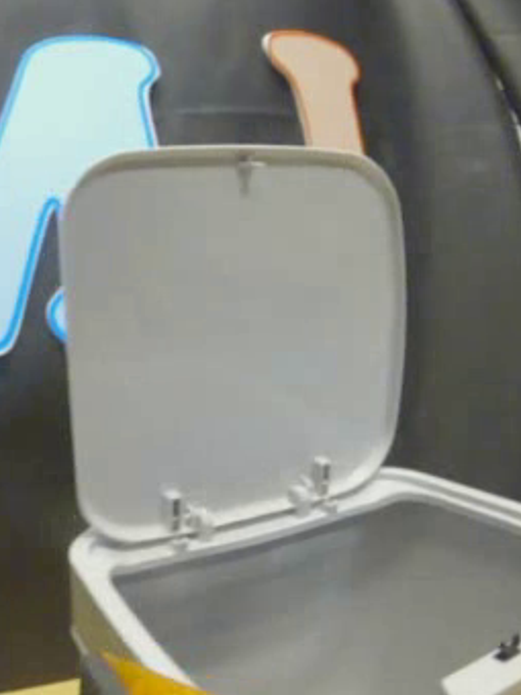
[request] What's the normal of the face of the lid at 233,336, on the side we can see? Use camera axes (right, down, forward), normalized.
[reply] x=0.56, y=0.12, z=-0.82
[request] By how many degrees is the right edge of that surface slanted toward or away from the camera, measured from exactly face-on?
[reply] 32 deg away
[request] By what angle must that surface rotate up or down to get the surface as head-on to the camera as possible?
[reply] turn it 7 deg up
